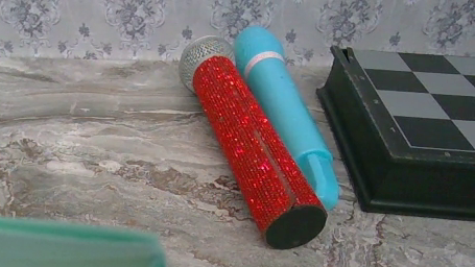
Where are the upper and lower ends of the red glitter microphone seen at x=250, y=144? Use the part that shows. x=194, y=40 and x=303, y=243
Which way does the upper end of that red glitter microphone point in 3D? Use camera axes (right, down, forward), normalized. (-0.30, -0.56, 0.77)
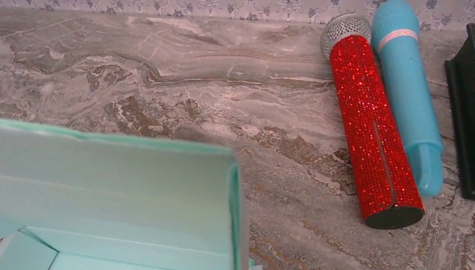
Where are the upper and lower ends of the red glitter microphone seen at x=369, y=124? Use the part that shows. x=339, y=16 and x=396, y=228
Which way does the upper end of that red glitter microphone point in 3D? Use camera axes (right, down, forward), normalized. (0.05, -0.76, 0.65)
